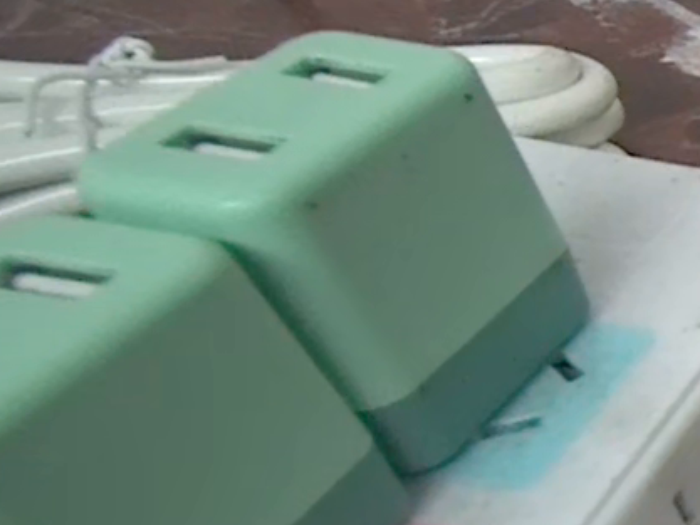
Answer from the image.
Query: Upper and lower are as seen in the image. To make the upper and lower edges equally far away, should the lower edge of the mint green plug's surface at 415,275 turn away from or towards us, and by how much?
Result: turn it 9 degrees towards us
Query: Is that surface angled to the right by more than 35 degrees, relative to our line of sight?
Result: yep
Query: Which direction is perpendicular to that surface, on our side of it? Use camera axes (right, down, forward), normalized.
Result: [0.72, 0.10, -0.69]
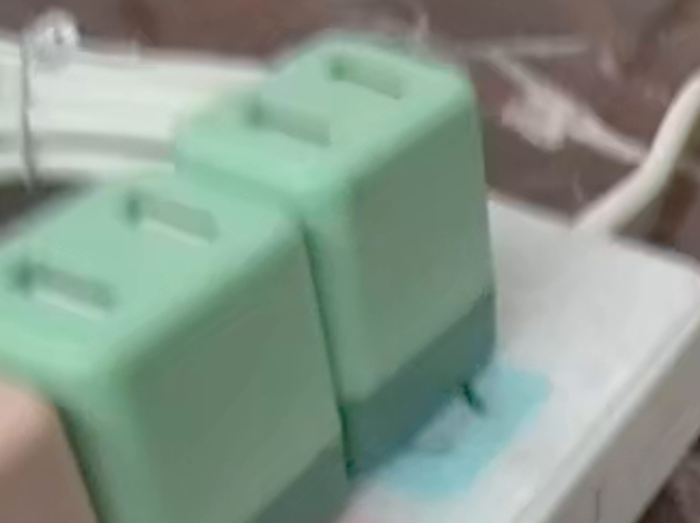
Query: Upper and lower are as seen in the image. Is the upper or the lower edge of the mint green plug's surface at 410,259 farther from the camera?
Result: lower
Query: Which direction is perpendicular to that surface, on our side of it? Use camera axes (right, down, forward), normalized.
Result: [0.80, 0.21, -0.56]
